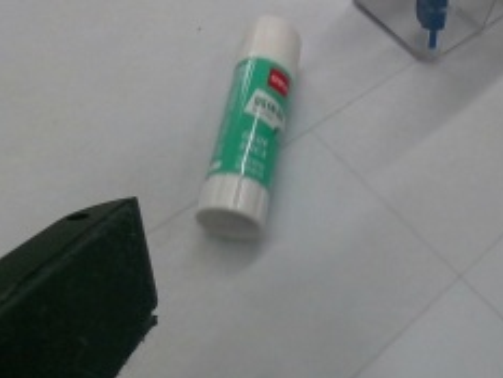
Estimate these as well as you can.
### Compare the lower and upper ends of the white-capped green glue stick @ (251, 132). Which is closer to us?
the lower end

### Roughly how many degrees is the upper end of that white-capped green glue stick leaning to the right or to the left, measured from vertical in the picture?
13 degrees to the right

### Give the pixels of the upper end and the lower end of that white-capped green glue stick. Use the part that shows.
(276, 18) and (227, 237)

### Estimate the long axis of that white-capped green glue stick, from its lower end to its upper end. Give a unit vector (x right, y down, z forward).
(0.19, -0.86, 0.48)

